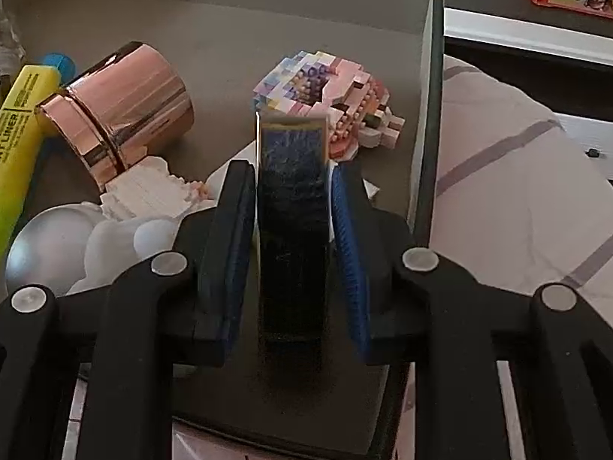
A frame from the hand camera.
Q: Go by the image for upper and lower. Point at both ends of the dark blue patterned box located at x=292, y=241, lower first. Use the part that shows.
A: x=295, y=370 and x=289, y=110
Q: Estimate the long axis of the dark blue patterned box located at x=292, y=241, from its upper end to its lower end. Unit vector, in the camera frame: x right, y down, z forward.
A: [0.02, 0.97, 0.22]
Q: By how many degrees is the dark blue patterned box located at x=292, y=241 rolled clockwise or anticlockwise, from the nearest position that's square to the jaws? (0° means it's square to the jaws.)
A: Anticlockwise by 2°
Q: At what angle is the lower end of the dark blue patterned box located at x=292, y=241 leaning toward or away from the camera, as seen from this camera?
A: Away by 15°
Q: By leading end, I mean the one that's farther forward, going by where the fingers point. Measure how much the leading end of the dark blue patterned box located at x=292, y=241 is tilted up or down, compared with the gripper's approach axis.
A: Up by 67°
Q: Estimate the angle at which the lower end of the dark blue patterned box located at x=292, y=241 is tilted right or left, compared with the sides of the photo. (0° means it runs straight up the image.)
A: Right by 1°
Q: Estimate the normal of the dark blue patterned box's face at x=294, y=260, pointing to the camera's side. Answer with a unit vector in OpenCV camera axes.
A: [0.08, 0.23, -0.97]
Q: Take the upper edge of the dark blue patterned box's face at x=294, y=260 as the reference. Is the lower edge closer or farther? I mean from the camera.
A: Farther
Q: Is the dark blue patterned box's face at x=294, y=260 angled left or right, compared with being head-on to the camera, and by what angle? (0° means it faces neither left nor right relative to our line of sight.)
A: Right by 3°
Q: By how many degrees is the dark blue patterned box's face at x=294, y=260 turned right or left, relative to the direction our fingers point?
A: Right by 2°
